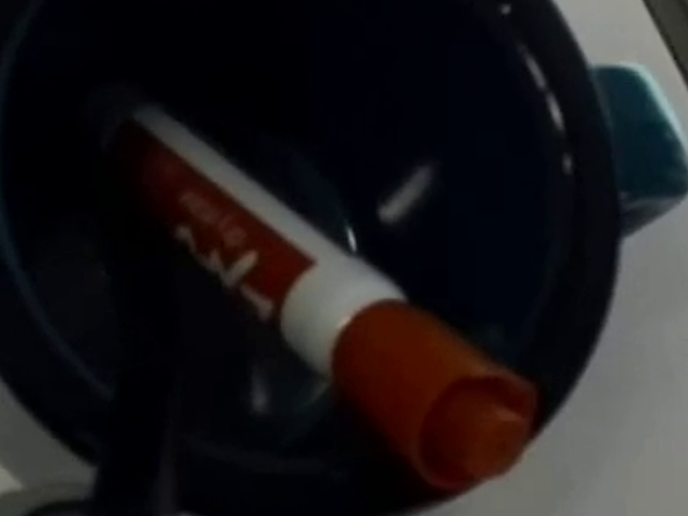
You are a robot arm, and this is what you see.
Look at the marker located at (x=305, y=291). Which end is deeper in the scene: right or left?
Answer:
Left.
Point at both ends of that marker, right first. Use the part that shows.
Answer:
(x=504, y=474) and (x=111, y=113)
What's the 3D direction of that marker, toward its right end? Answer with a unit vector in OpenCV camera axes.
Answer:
(0.50, 0.42, -0.75)
